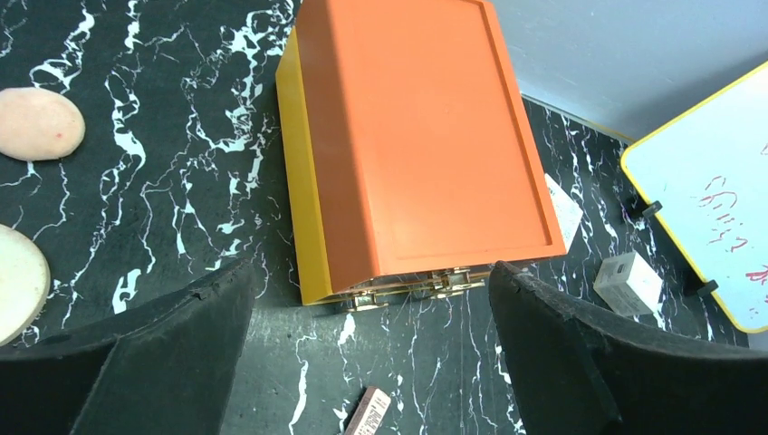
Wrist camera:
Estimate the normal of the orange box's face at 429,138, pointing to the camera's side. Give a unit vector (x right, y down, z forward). x=0.45, y=-0.30, z=-0.84
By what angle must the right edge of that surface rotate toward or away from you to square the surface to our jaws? Turn it toward me by 26 deg.
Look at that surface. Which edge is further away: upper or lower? Upper.
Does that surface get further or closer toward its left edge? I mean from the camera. Closer.
